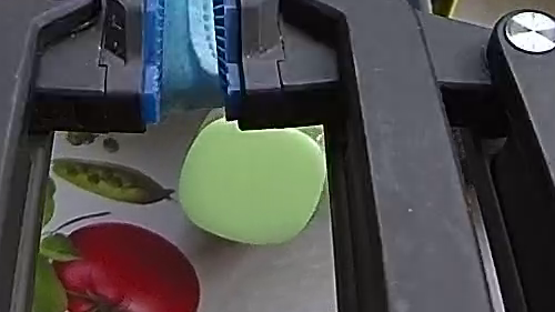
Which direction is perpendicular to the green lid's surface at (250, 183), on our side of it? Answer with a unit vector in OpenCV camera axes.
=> (-0.11, 0.19, -0.98)
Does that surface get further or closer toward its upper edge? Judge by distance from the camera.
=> Closer
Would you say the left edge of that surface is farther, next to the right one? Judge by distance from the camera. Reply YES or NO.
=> YES
